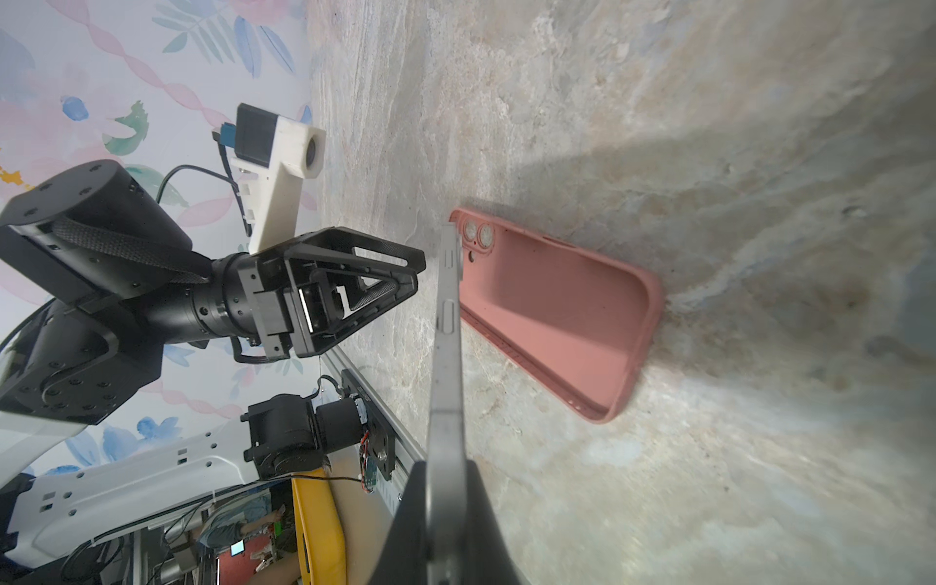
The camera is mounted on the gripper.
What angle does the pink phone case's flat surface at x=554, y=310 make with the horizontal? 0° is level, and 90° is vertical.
1 deg.
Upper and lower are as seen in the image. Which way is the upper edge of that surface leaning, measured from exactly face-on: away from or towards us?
Towards.
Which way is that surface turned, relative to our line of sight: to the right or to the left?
Left.
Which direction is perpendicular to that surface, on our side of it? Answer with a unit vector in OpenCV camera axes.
x=-0.80, y=0.11, z=-0.59
